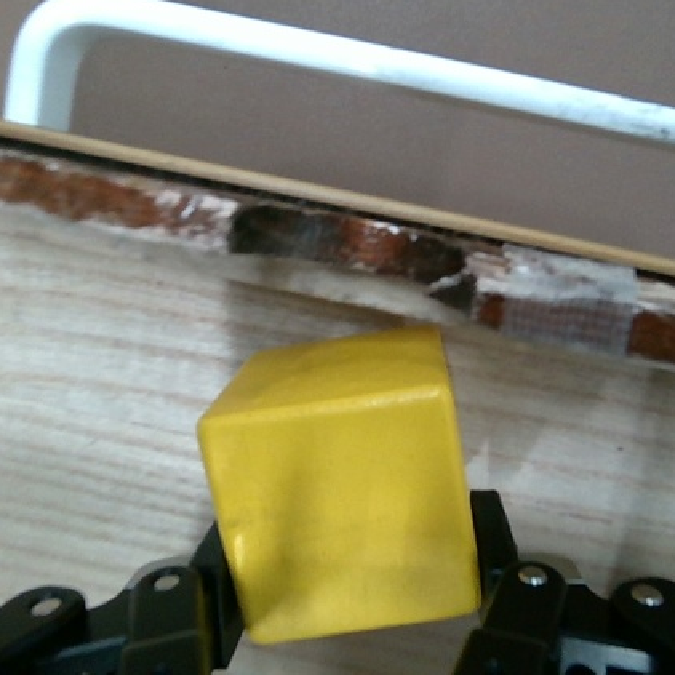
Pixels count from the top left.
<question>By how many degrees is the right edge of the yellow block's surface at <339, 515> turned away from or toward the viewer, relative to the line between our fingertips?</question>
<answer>toward the viewer by 1°</answer>
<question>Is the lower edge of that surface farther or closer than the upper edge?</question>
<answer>farther</answer>
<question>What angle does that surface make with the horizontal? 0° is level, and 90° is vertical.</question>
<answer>5°</answer>
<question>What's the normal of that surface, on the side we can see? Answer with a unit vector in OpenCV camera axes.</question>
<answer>x=-0.11, y=0.19, z=-0.98</answer>
